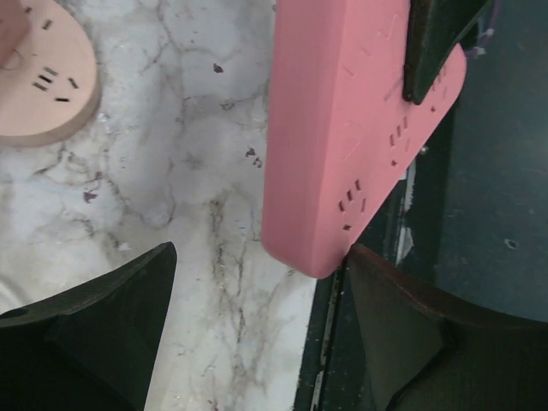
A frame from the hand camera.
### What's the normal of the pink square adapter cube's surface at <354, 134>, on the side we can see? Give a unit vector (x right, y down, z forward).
x=0.70, y=0.32, z=-0.64

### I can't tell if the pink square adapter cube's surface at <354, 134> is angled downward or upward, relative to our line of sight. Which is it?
Down.

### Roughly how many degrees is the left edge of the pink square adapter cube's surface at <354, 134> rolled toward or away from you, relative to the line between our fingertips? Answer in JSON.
{"direction": "toward", "degrees": 44}

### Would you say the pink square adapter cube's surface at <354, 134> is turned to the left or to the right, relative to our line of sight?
Right.

